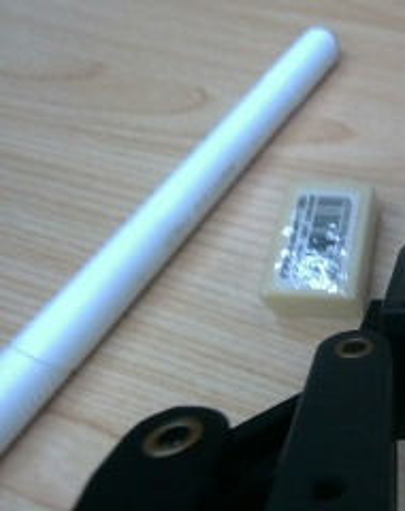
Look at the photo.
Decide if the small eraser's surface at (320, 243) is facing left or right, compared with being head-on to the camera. left
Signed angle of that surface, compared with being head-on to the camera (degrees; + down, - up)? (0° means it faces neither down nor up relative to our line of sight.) -29
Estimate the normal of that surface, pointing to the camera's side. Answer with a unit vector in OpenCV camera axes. (-0.41, -0.45, -0.79)
